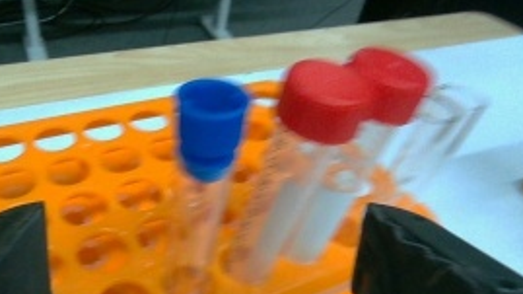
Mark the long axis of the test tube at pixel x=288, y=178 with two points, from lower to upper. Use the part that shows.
x=239, y=280 and x=341, y=66
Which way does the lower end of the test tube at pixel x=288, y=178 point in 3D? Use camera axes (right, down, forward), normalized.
(-0.27, 0.73, 0.63)
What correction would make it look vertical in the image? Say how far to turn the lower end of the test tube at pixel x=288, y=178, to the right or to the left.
Turn it to the right by 26 deg.
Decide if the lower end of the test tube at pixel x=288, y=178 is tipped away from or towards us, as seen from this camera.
Away from us.
